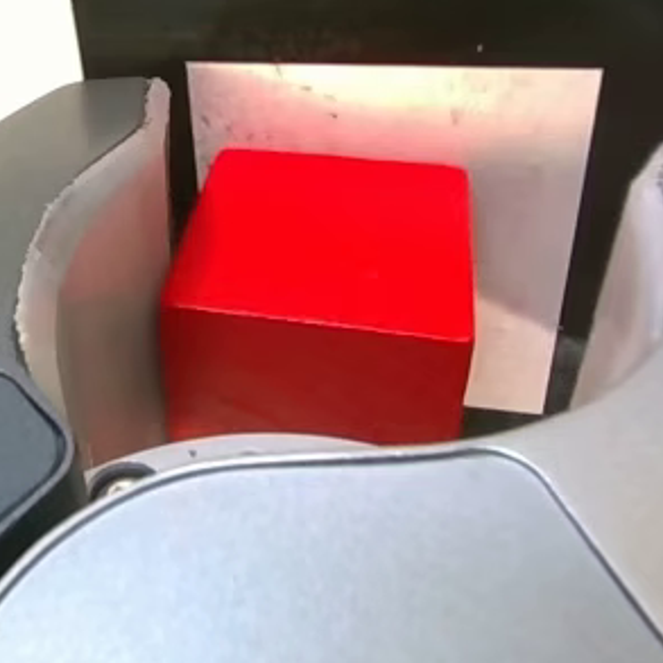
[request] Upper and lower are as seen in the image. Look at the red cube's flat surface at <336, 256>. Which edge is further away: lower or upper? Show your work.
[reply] Normal (right, down, forward): x=0.03, y=-0.71, z=-0.70
Result: Upper
